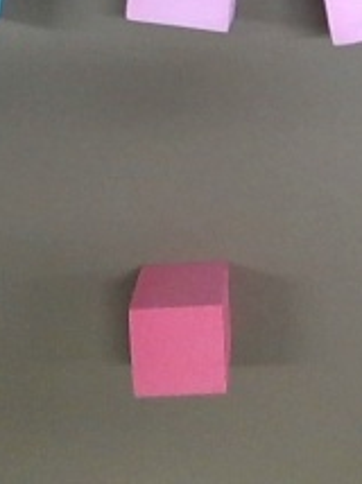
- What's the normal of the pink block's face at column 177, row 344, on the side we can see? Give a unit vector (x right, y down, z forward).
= (-0.10, 0.38, -0.92)
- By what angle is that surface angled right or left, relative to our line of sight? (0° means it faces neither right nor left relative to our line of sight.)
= Left by 7 deg.
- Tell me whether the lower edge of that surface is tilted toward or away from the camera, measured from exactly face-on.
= Away from the camera.
